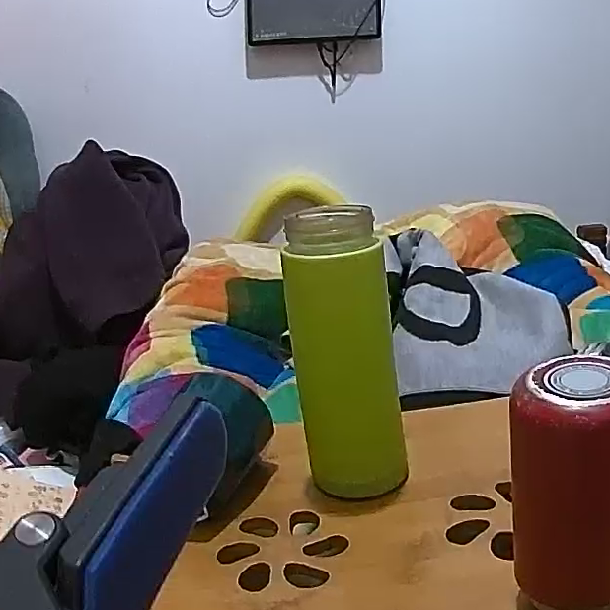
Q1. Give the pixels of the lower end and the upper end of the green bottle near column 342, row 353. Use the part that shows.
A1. column 365, row 500 and column 326, row 205

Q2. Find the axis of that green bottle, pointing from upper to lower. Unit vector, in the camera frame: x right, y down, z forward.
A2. (0.12, 0.95, 0.29)

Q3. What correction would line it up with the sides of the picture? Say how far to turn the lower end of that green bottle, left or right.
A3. turn it left by 8°

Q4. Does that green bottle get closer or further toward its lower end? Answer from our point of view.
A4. further

